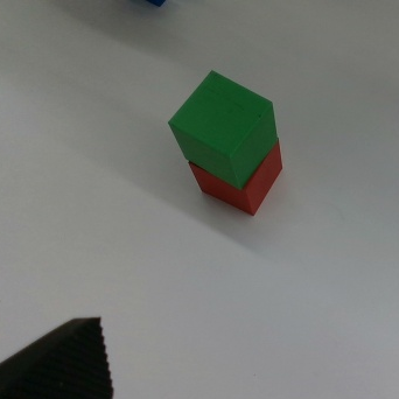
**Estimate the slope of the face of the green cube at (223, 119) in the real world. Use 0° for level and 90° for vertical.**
4°.

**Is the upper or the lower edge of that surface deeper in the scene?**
The upper edge.

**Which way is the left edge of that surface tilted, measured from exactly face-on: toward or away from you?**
Away from me.

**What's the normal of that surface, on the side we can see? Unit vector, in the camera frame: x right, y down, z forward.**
x=-0.18, y=-0.32, z=-0.93

